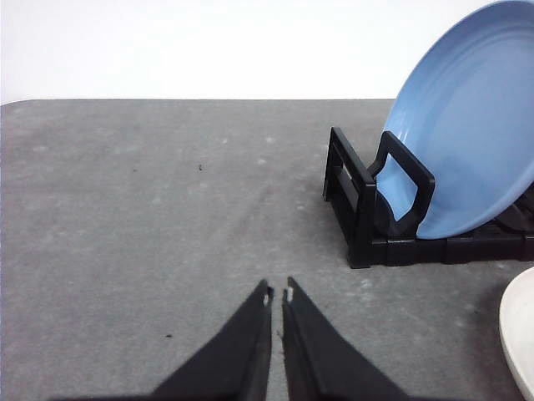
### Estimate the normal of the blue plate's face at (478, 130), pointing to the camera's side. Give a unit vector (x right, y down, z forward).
[-0.95, -0.24, -0.22]

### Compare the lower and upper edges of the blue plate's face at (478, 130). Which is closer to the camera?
The lower edge.

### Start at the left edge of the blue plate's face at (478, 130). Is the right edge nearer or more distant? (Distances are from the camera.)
Nearer.

